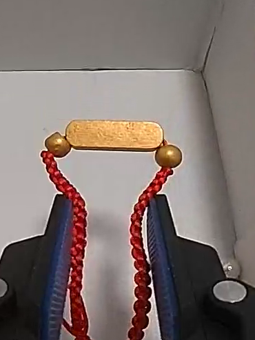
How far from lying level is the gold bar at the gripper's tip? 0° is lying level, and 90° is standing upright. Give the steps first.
Ends: right [163, 137]; left [65, 134]
Axis, left to right (right, down, forward): x=1.00, y=0.02, z=0.07
Up: x=0.07, y=-0.45, z=-0.89
Result: 0°
